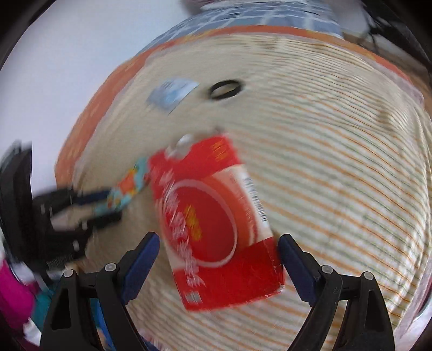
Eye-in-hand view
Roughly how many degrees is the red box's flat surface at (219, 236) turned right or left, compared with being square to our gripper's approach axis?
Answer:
left by 20°
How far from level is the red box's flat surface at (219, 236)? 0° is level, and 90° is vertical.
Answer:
3°
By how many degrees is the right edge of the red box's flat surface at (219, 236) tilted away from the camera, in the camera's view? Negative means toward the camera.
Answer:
-16
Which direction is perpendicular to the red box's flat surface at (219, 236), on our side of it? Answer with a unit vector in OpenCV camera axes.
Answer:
(-0.31, -0.32, -0.90)
